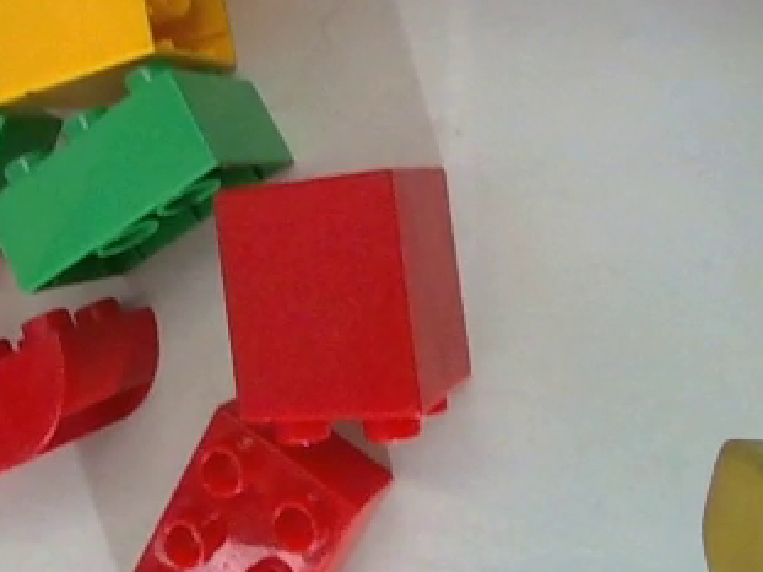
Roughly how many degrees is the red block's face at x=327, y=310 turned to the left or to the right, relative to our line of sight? Left by 22°
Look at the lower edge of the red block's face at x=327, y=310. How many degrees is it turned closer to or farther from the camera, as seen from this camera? Farther by 9°
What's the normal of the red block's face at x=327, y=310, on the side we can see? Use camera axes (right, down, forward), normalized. x=-0.31, y=0.12, z=-0.94
